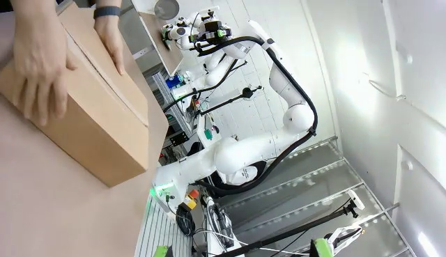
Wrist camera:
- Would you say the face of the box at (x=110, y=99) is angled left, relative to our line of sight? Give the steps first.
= Normal (right, down, forward): x=0.91, y=-0.41, z=-0.09
Result: no
